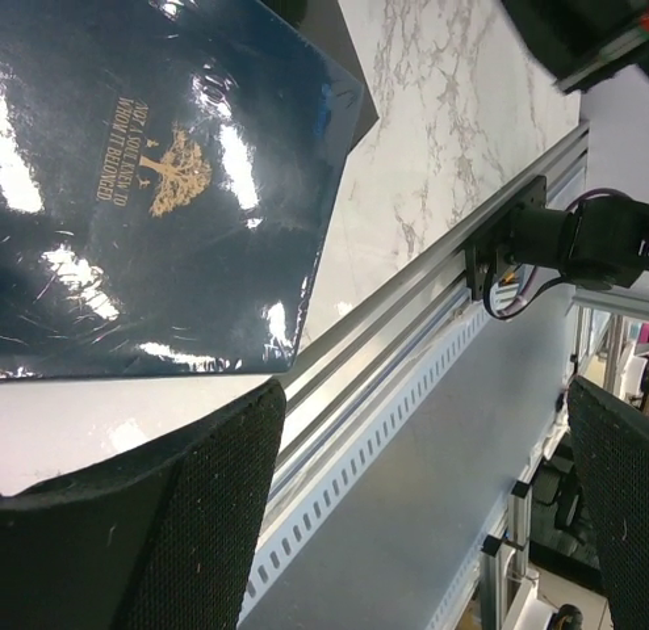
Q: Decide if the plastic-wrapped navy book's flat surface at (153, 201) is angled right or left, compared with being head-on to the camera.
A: right
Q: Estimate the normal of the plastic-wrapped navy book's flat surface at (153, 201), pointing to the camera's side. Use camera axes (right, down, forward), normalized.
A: x=0.74, y=0.25, z=-0.63
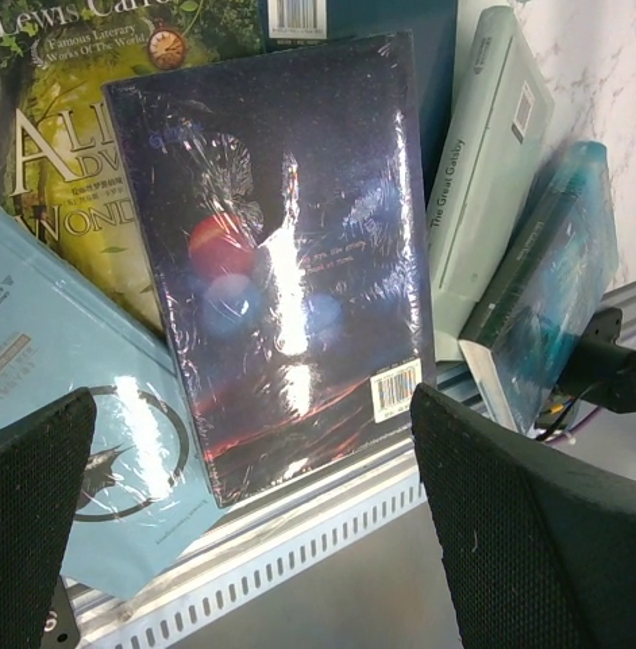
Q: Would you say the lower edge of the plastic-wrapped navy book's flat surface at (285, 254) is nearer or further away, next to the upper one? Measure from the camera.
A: further away
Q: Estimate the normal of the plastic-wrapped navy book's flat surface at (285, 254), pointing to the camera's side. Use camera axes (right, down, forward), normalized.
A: x=0.47, y=0.28, z=-0.84
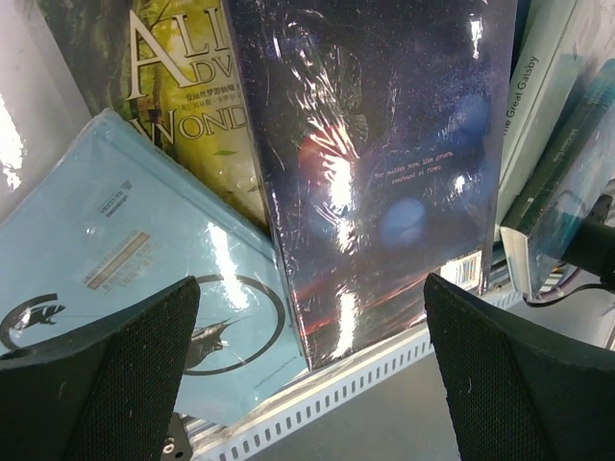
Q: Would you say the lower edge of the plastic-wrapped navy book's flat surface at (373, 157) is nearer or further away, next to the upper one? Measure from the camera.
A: further away
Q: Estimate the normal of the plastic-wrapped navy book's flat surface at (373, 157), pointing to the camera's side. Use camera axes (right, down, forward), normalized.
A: x=0.35, y=0.41, z=-0.84
